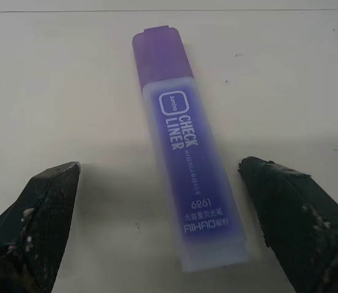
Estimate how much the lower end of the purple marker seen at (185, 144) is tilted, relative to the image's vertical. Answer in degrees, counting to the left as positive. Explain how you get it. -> Ends: lower (217, 266); upper (153, 26)
Result: -15
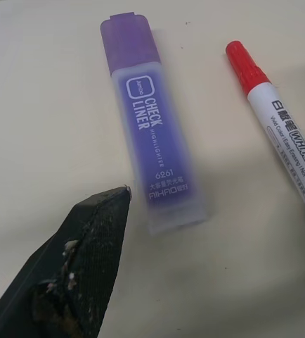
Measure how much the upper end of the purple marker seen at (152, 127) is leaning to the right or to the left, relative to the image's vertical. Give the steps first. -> Ends: upper (120, 14); lower (180, 227)
Result: 16° left
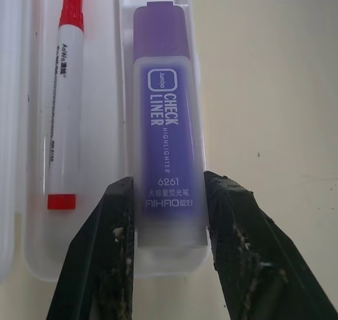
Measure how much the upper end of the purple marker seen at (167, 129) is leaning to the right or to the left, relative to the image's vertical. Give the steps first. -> Ends: upper (161, 1); lower (171, 246)
Result: 2° left
